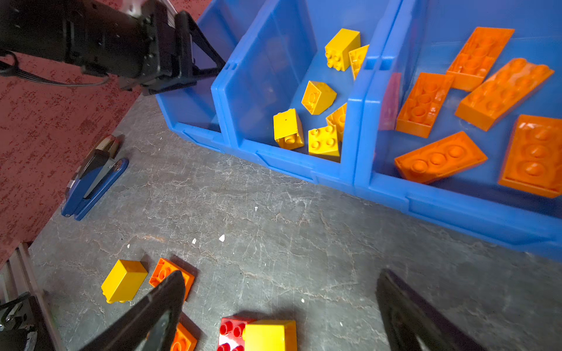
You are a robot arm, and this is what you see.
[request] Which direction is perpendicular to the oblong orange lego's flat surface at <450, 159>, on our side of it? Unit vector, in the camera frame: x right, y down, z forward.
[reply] (-0.33, -0.40, -0.86)
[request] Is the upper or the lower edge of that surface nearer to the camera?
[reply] Lower
